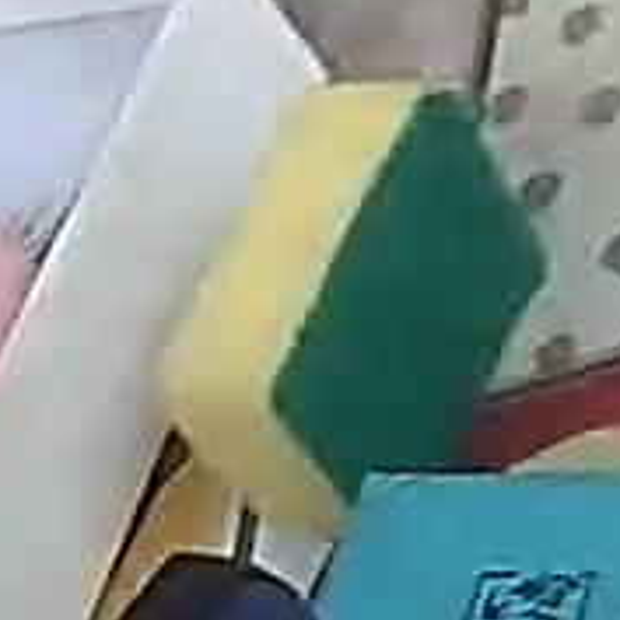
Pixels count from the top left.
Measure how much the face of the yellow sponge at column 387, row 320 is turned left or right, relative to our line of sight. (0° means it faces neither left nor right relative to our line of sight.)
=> 49° right
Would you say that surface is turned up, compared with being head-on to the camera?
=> nope
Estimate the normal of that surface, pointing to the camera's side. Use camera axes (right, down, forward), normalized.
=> x=0.72, y=0.10, z=-0.68
